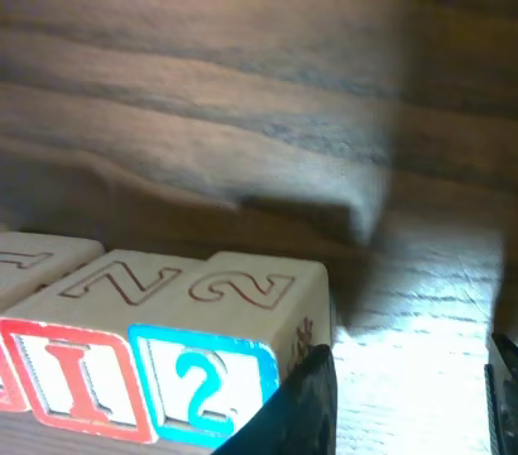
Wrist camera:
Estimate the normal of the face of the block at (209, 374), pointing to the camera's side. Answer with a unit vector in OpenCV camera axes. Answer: [-0.43, 0.36, -0.83]
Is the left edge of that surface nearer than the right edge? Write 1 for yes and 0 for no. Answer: 0
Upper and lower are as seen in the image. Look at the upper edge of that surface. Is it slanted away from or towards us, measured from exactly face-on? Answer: Towards
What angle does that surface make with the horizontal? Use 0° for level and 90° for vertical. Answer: 2 degrees
